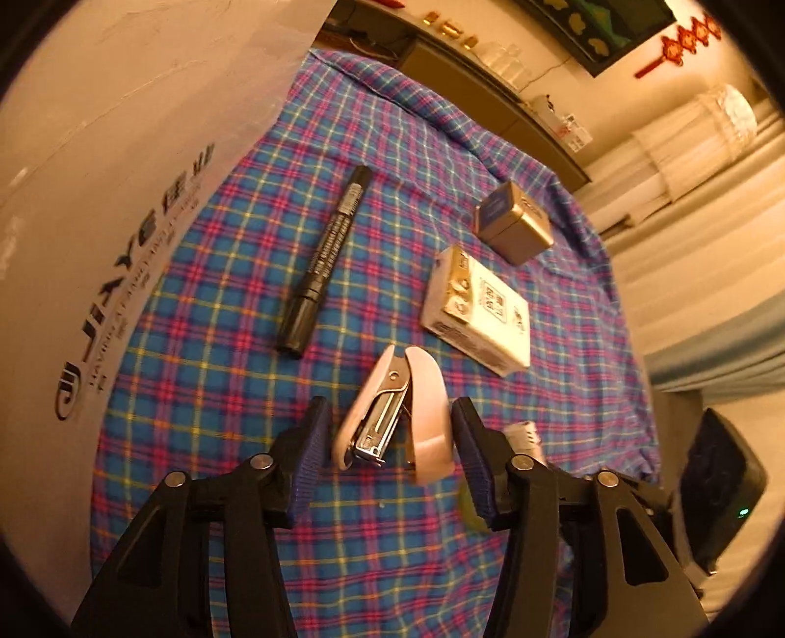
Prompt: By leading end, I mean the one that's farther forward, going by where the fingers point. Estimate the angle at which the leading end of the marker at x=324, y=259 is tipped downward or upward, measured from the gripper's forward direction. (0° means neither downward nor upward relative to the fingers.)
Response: up by 47°

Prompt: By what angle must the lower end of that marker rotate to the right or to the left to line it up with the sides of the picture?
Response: turn it right by 23°

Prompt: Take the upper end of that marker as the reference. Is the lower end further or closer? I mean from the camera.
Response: closer

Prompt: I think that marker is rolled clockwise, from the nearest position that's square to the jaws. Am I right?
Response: yes

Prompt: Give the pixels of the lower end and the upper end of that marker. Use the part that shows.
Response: x=286, y=354 and x=367, y=167

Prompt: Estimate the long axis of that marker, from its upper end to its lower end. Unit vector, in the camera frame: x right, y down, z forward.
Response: [-0.20, 0.85, -0.48]

